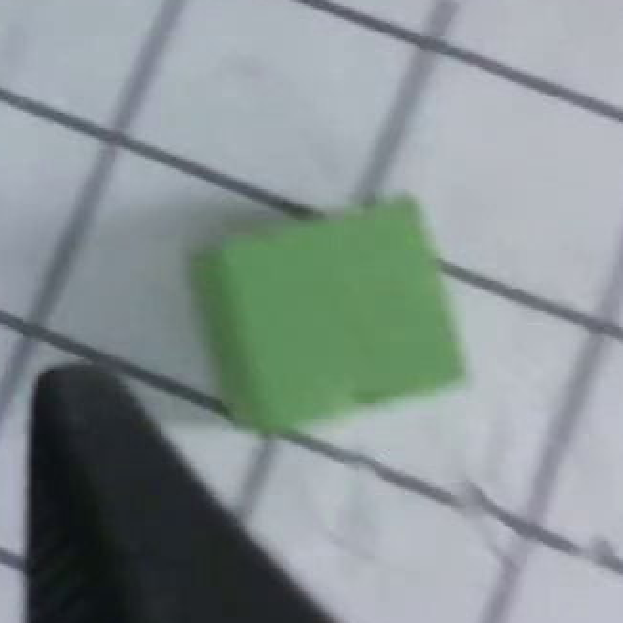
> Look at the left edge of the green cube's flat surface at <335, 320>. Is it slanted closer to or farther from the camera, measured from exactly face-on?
closer
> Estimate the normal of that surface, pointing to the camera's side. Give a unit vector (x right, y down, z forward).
x=0.19, y=-0.04, z=-0.98
